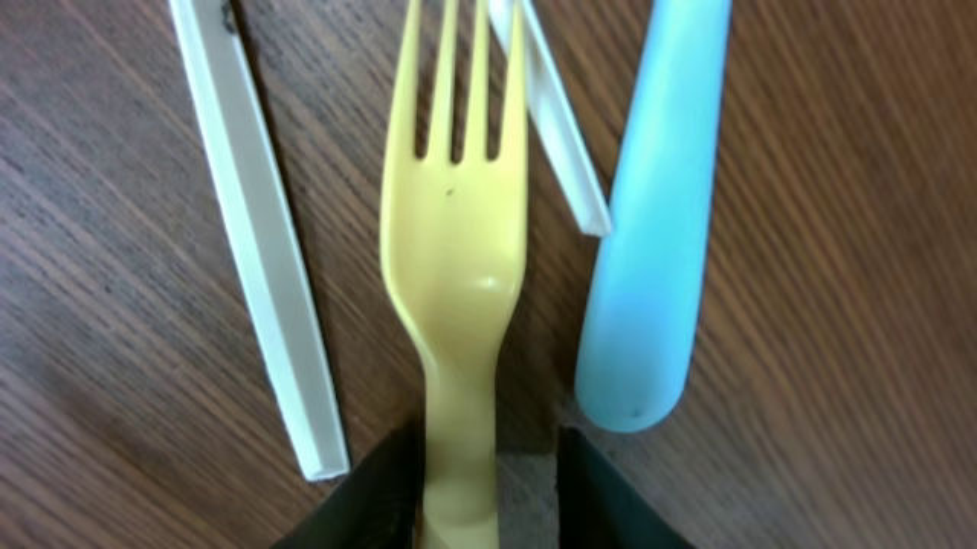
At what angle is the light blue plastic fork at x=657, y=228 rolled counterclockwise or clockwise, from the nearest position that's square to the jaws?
7° clockwise

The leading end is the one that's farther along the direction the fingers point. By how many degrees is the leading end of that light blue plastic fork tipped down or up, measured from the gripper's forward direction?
72° up

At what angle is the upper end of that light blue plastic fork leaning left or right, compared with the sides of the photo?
10° right

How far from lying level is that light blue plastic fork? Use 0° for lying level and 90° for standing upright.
1°

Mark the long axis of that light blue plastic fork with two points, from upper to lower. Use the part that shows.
x=694, y=0 and x=622, y=433

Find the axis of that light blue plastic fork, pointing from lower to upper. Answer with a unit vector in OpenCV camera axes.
[0.12, -0.98, -0.14]

